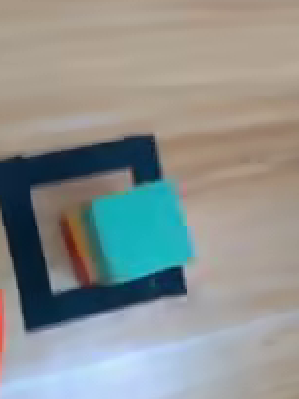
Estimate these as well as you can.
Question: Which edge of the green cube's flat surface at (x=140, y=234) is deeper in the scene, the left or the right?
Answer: the right edge

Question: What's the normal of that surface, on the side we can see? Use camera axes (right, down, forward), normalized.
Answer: x=0.29, y=-0.05, z=-0.96

